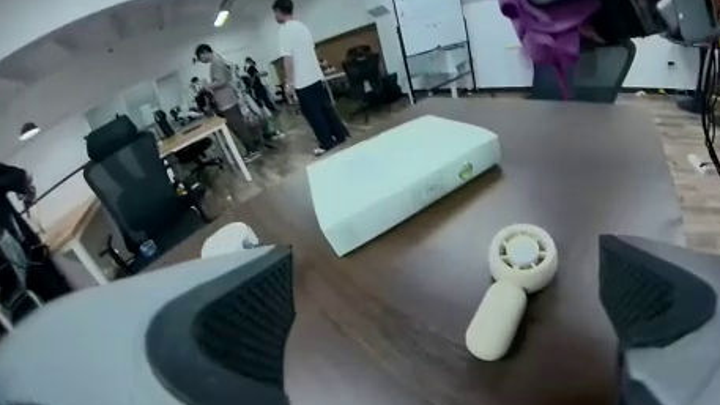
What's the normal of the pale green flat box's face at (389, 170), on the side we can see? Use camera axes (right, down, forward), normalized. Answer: [-0.35, -0.77, -0.54]
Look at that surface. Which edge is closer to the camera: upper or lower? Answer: Lower
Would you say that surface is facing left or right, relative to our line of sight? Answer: Left
